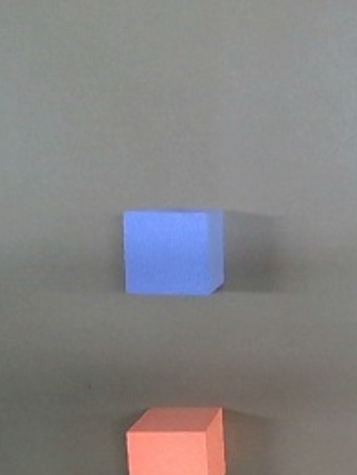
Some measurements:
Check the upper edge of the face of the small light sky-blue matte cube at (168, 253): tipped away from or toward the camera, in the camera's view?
toward
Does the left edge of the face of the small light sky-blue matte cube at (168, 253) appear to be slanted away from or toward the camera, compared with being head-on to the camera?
away
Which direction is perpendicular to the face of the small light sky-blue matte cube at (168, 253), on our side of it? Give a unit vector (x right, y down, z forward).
[-0.26, 0.12, -0.96]
